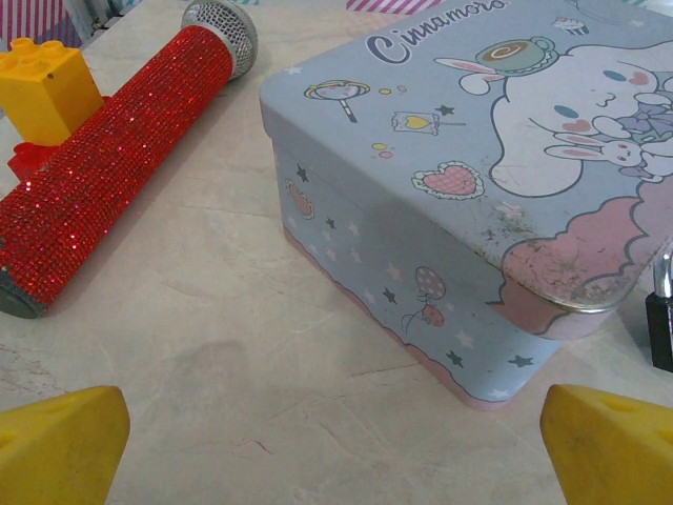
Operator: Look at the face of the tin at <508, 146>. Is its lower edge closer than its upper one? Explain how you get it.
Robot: Normal (right, down, forward): x=0.02, y=-0.62, z=-0.78
Result: Yes.
